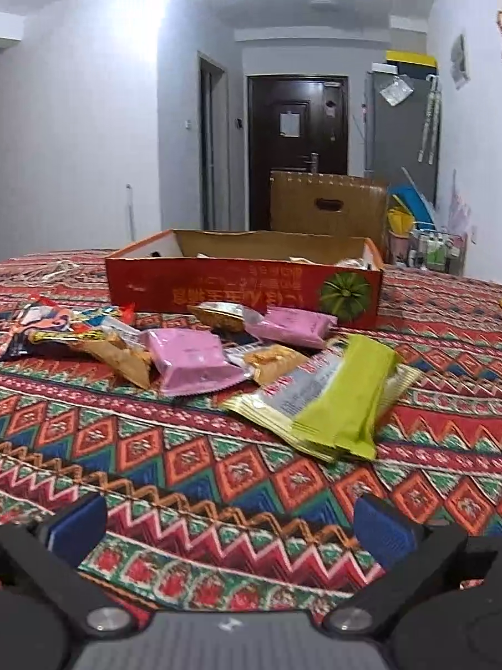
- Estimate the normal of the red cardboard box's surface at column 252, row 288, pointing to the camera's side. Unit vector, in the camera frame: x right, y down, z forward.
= [-0.20, 0.42, -0.89]
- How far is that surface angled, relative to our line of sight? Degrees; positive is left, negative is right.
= 12
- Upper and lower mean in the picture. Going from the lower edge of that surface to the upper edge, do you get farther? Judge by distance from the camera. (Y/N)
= N
